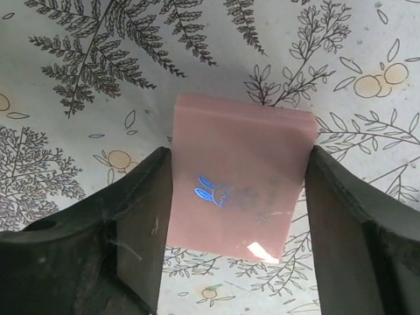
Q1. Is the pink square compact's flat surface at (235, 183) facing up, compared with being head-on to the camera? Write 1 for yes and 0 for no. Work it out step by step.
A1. Normal (right, down, forward): x=-0.18, y=0.51, z=-0.84
Result: 0

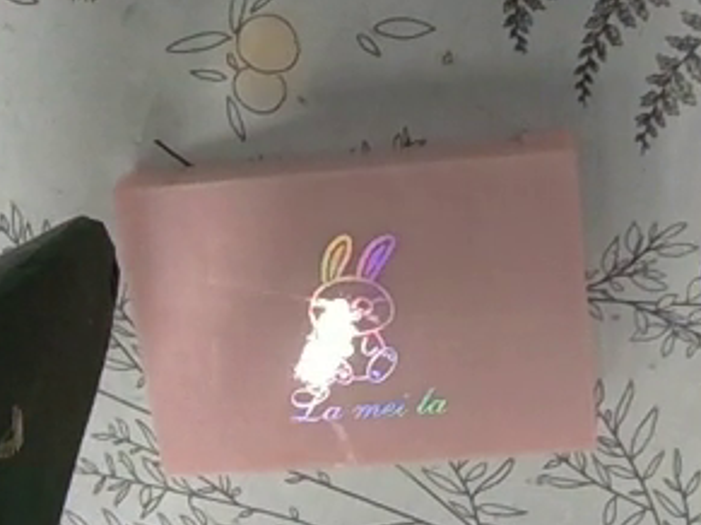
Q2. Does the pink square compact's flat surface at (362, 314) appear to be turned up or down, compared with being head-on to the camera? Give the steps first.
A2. Normal (right, down, forward): x=-0.10, y=0.35, z=-0.93
Result: Down

